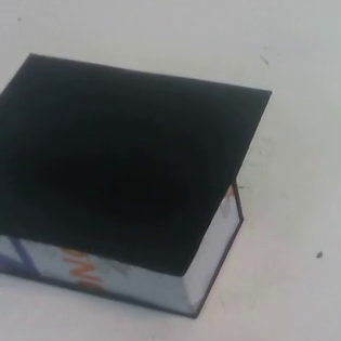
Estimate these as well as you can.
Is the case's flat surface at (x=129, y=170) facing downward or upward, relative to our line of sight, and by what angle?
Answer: upward by 41°
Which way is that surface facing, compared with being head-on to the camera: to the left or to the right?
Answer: to the left
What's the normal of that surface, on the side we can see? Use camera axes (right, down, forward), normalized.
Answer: (-0.21, -0.63, -0.74)
